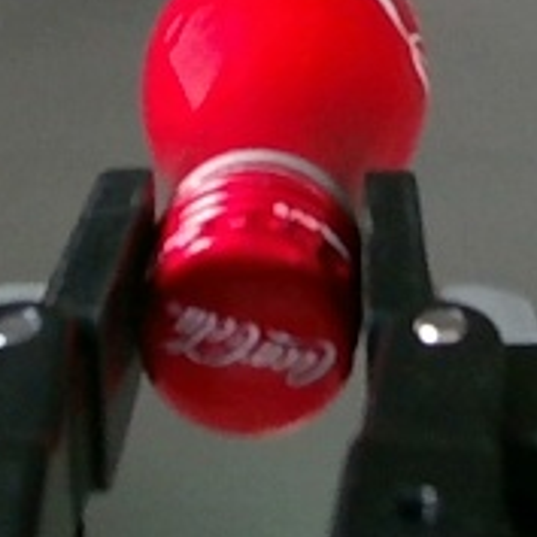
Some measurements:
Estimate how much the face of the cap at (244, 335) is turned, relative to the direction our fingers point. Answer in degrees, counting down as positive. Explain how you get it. Normal (right, down, forward): [-0.06, 0.47, -0.88]
Fingers: [0.04, -0.47, 0.88]
Result: 1
